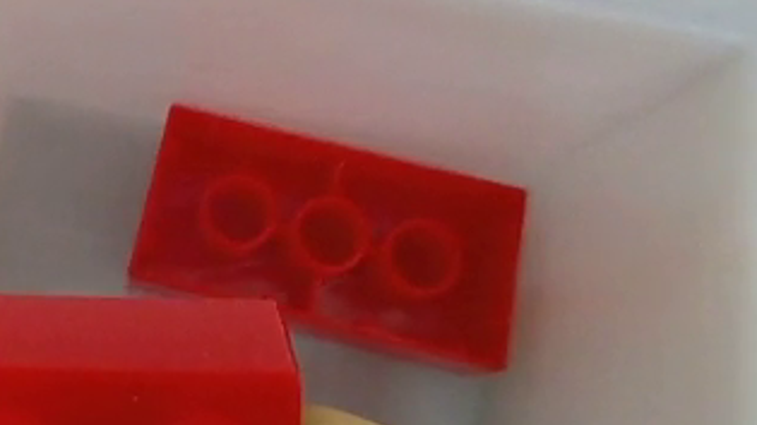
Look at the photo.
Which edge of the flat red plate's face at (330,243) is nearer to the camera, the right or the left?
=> the left edge
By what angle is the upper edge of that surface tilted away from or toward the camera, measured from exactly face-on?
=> away from the camera by 3 deg
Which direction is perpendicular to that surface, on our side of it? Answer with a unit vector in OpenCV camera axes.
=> (0.25, -0.08, -0.97)
